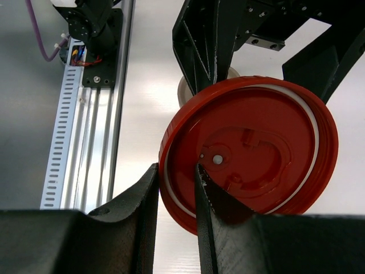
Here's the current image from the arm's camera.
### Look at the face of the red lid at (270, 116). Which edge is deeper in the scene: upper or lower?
lower

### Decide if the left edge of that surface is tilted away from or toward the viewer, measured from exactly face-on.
toward

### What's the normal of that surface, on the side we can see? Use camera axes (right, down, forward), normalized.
[0.09, 0.33, -0.94]

